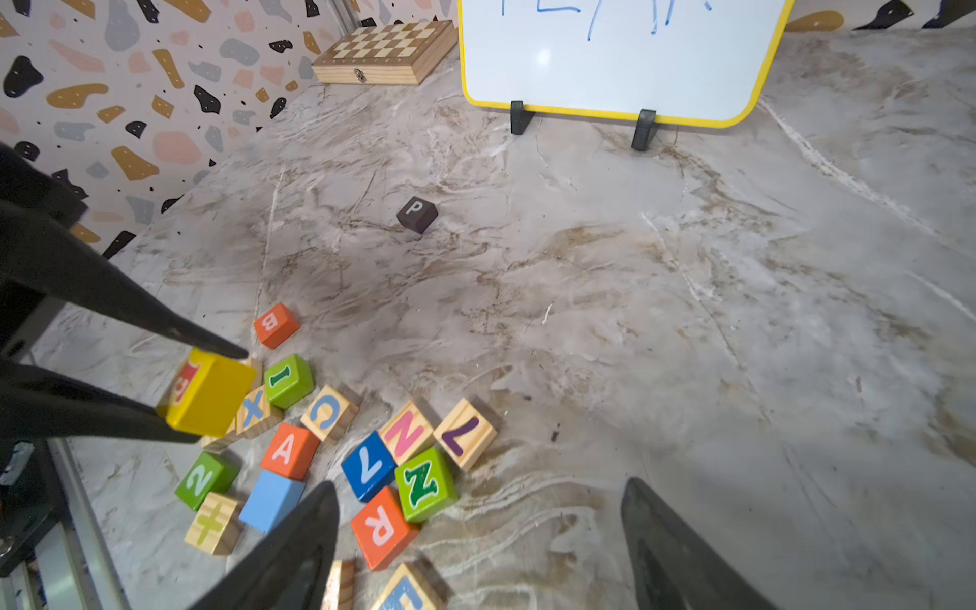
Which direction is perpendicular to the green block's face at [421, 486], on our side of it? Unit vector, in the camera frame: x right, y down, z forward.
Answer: [-0.24, -0.54, -0.81]
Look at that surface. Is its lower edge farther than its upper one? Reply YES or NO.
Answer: NO
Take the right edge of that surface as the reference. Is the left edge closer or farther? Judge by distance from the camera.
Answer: Farther
